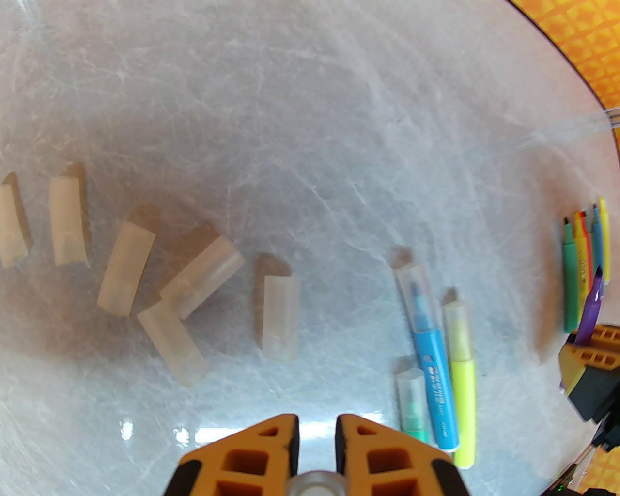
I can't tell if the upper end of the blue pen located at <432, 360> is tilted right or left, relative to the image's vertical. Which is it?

left

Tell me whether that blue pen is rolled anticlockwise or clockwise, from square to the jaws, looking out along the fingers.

anticlockwise

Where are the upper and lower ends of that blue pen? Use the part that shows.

<406, 266> and <450, 452>

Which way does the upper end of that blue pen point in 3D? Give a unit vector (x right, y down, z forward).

[-0.34, -0.94, -0.07]

